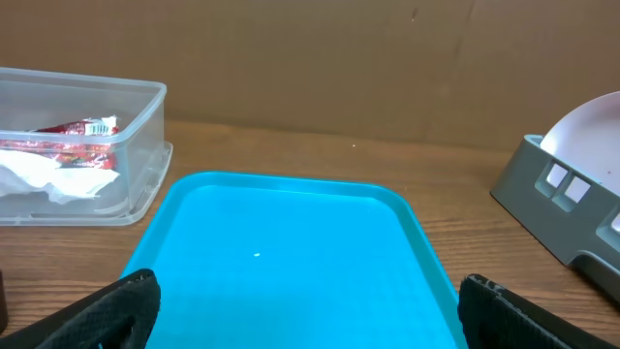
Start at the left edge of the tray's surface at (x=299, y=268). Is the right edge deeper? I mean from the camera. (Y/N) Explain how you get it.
Normal (right, down, forward): x=0.14, y=-0.85, z=-0.51
Result: Y
